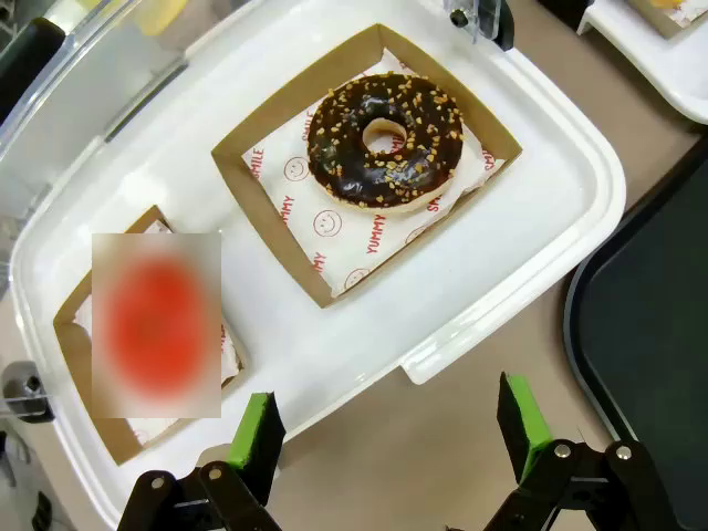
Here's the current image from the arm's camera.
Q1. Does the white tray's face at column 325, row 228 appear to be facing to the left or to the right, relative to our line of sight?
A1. left

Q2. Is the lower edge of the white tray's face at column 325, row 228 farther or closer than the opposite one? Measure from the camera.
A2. closer

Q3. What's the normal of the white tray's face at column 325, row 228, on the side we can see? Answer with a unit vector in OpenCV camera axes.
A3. x=-0.22, y=-0.15, z=-0.96

